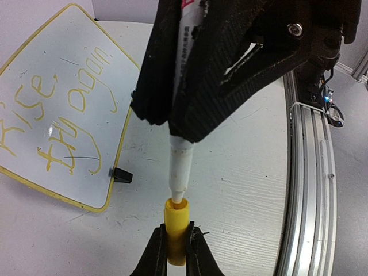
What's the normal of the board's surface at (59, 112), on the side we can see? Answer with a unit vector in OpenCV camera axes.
(0.87, -0.24, -0.42)

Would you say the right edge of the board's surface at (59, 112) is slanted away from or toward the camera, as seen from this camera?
Away.

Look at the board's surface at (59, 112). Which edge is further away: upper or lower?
Upper.

